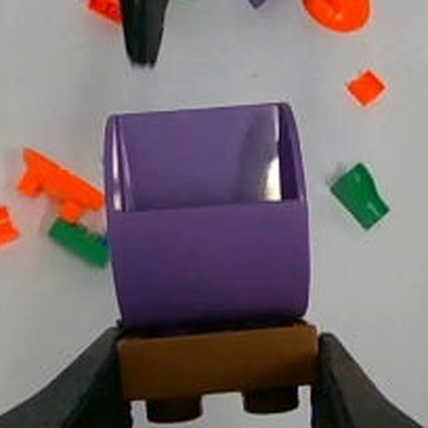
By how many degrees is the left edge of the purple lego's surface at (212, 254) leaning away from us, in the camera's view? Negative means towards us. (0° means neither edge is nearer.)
-3
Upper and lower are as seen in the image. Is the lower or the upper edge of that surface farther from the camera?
The lower edge
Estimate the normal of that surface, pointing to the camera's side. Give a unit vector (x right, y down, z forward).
(0.04, 0.32, -0.95)
